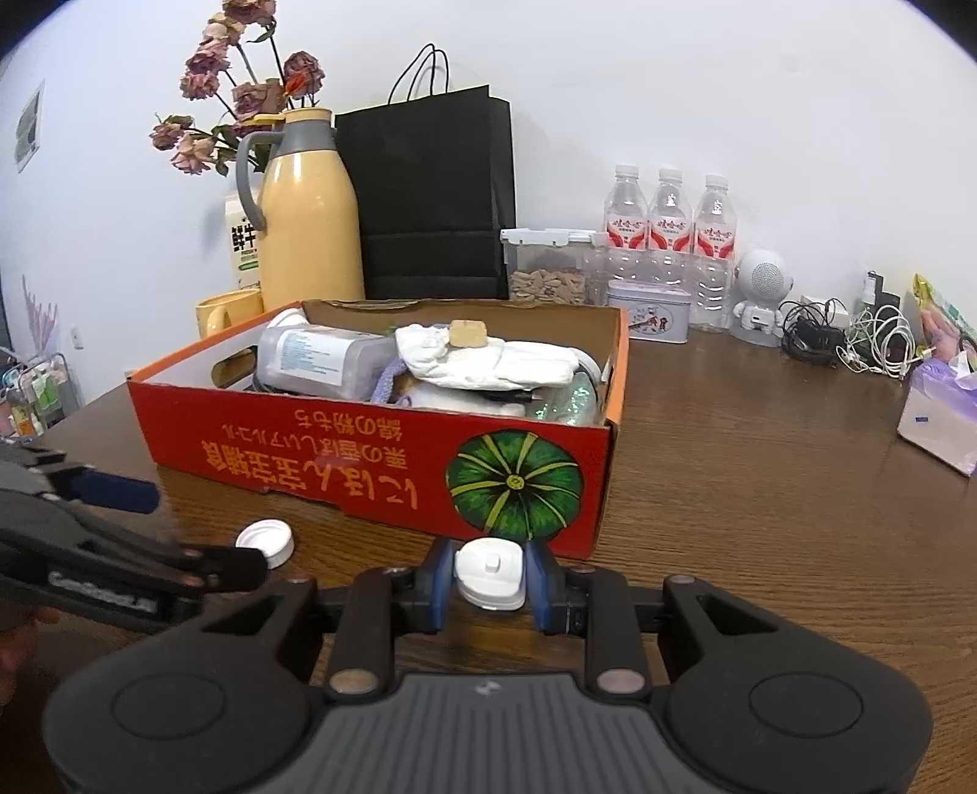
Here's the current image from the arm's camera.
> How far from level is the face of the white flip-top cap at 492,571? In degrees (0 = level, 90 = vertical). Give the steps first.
Normal (right, down, forward): [0.06, -0.87, -0.49]
Up: [-0.02, -0.92, -0.39]
Result: 8 deg
